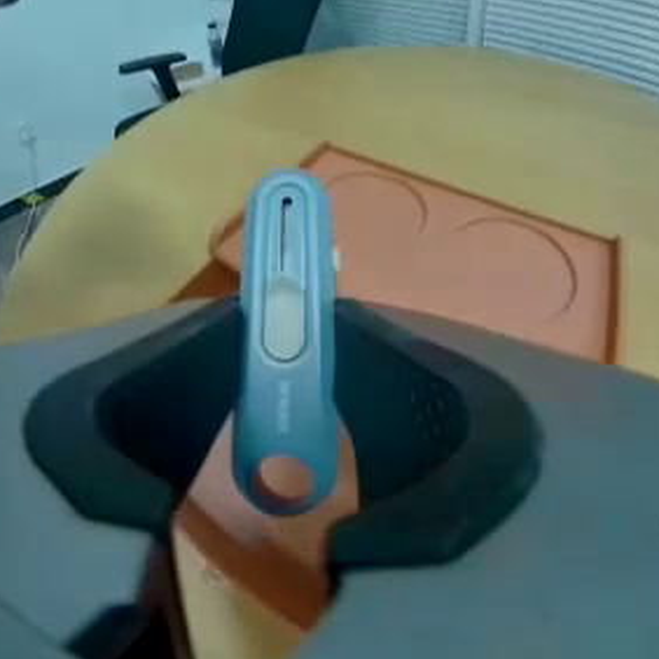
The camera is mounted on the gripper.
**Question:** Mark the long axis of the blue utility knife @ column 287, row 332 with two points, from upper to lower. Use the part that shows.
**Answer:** column 294, row 171 and column 280, row 513

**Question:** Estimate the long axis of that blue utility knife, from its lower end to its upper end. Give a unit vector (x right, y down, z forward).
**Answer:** (0.02, -1.00, -0.05)

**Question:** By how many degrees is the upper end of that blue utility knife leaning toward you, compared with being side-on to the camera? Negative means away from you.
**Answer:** 5

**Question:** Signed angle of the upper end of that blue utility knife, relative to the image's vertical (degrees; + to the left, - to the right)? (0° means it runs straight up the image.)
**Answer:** -2

